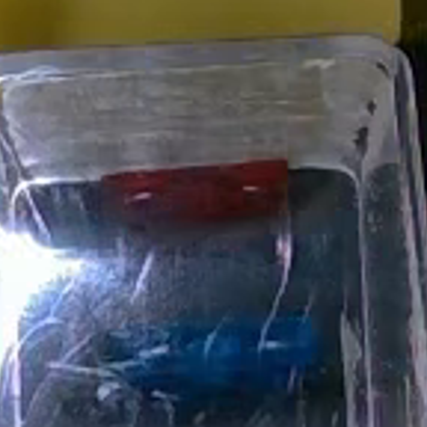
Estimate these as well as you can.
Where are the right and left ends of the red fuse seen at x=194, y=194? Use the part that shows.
x=286, y=187 and x=103, y=201
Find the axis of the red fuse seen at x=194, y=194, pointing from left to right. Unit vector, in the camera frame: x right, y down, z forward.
x=0.99, y=-0.06, z=0.09
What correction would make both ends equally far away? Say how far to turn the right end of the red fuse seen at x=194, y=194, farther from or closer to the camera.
Turn it closer to the camera by 4°
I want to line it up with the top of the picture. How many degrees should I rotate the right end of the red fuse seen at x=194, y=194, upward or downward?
Turn it down by 4°
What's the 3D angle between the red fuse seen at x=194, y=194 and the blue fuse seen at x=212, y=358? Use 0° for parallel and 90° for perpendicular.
6°
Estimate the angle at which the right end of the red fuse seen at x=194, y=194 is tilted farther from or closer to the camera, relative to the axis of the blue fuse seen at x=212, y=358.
Closer by 4°
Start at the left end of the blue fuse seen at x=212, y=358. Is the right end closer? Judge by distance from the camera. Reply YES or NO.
NO
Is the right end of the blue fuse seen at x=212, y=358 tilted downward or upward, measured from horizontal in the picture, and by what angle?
Up by 1°
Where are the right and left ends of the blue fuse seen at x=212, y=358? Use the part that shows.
x=318, y=357 and x=108, y=360
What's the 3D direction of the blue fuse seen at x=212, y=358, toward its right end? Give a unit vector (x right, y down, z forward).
x=0.99, y=0.00, z=0.16
